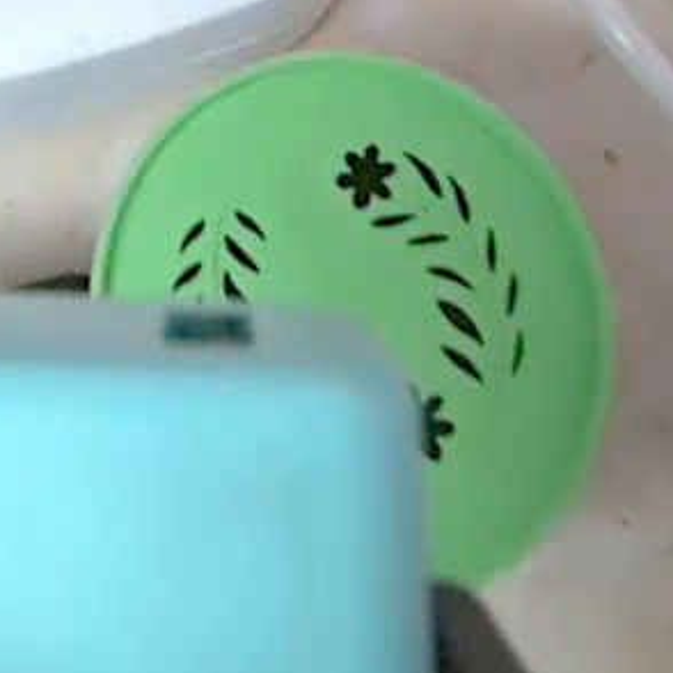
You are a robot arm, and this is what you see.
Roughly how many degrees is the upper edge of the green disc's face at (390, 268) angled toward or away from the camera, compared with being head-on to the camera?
11 degrees away.
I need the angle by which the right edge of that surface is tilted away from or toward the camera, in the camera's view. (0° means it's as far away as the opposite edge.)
3 degrees away.
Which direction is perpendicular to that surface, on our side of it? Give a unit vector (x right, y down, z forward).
[0.02, -0.15, -0.99]
